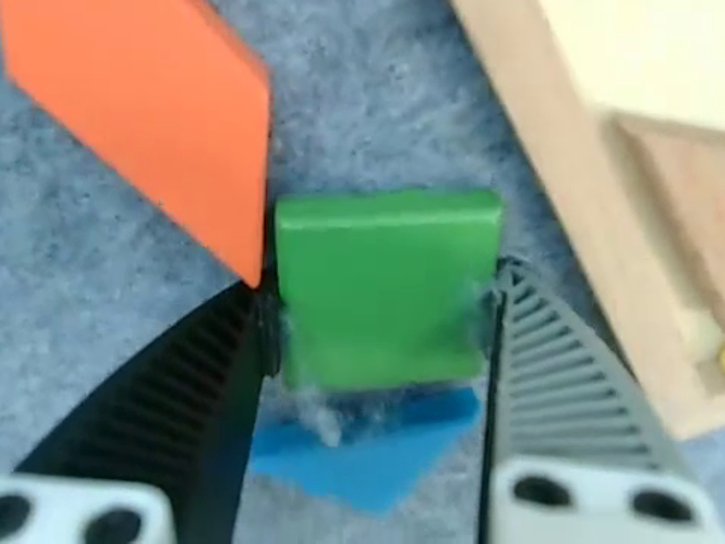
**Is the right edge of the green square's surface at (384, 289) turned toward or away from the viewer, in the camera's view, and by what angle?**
away by 8 deg

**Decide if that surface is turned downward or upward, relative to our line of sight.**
down

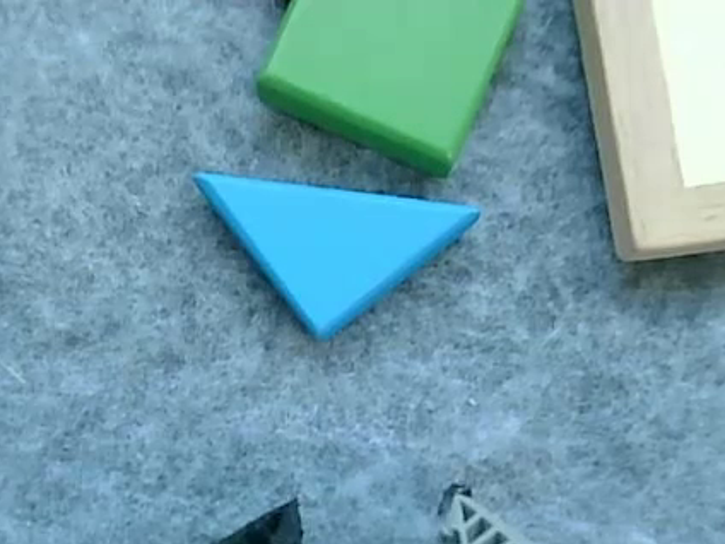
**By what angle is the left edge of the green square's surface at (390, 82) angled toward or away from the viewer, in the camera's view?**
toward by 4 deg

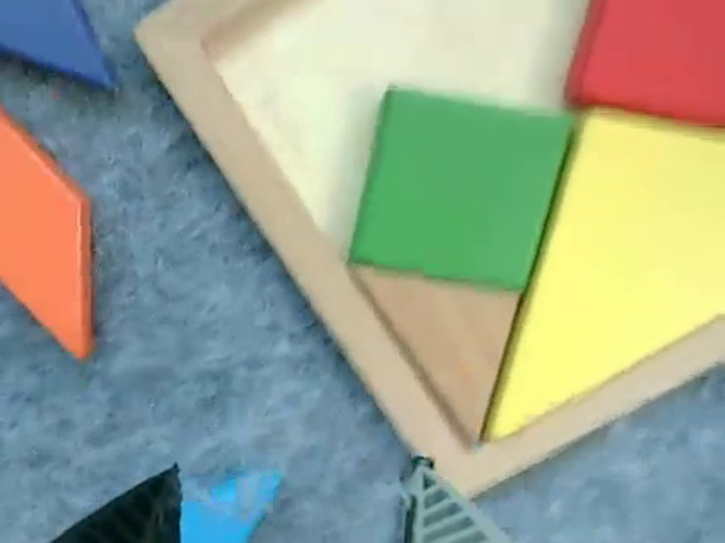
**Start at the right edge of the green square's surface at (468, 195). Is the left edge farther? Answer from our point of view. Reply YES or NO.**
NO

